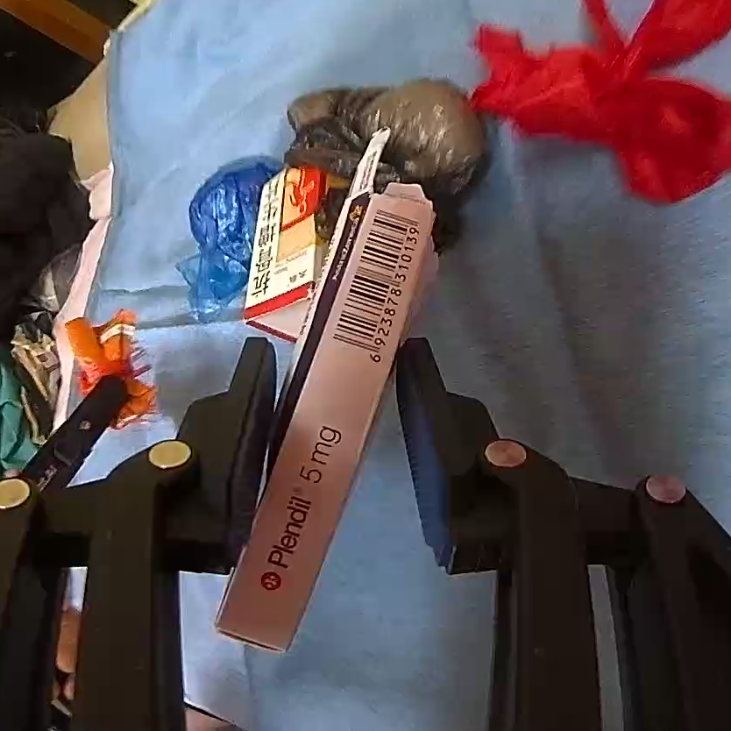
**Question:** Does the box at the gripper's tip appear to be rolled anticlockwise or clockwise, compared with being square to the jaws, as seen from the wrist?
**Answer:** clockwise

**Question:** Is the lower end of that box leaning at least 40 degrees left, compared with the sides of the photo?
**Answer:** nope

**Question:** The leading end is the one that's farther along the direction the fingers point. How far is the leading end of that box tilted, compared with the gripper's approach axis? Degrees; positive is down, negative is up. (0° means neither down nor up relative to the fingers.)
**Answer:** -44

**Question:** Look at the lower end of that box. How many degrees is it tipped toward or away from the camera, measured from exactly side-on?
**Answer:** toward by 14 degrees

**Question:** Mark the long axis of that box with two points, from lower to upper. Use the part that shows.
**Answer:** 251,643 and 411,137

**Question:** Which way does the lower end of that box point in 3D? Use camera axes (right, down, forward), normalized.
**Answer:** (-0.27, 0.93, -0.26)

